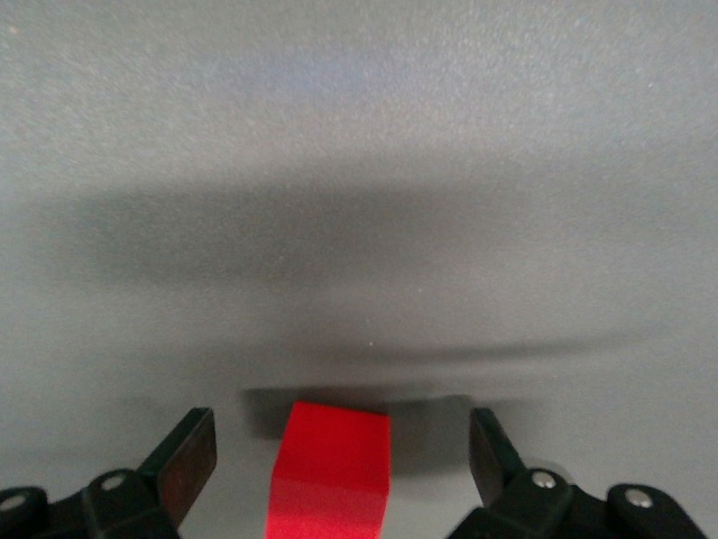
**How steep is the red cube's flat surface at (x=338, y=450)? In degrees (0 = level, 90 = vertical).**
87 degrees

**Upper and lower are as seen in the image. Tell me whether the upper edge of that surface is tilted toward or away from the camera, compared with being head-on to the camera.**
Away

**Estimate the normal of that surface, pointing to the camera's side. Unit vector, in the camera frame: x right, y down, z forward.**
[0.12, -0.93, -0.34]

